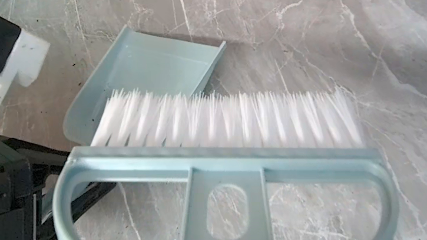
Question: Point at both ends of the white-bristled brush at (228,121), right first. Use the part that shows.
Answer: (363,119) and (92,123)

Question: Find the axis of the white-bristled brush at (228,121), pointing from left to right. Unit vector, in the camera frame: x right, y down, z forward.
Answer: [1.00, -0.01, 0.00]

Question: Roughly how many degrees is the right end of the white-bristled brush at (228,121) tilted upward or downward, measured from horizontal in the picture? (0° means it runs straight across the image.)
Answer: up by 1 degree

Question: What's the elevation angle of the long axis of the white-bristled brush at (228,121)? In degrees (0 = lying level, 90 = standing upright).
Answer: 20 degrees

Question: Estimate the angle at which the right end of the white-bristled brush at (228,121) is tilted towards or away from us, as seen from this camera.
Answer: away by 2 degrees

